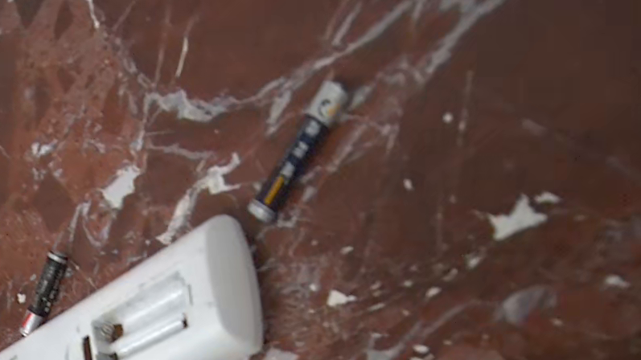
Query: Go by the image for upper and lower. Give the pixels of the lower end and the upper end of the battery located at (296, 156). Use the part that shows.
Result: (258, 218) and (340, 85)
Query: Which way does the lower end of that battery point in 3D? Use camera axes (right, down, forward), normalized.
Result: (-0.55, 0.82, -0.13)
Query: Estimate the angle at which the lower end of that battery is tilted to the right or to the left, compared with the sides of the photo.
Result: left by 32 deg
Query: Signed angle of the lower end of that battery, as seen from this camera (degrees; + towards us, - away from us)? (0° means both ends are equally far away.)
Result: 8
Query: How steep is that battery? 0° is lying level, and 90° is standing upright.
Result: 1 deg
